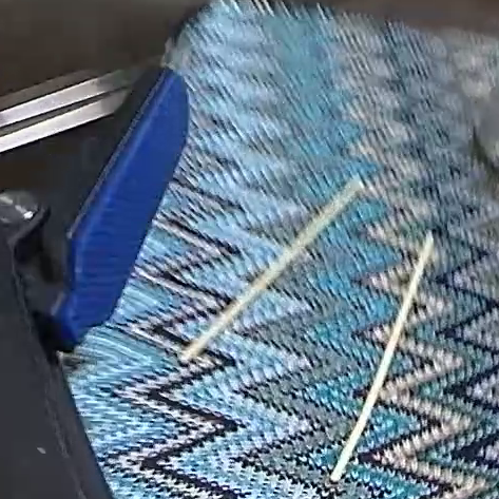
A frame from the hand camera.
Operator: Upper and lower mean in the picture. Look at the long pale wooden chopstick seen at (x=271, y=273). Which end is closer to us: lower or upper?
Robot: lower
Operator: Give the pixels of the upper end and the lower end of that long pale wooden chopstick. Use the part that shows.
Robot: (x=360, y=179) and (x=179, y=362)
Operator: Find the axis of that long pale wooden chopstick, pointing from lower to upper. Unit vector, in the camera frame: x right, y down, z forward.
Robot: [0.62, -0.62, 0.48]
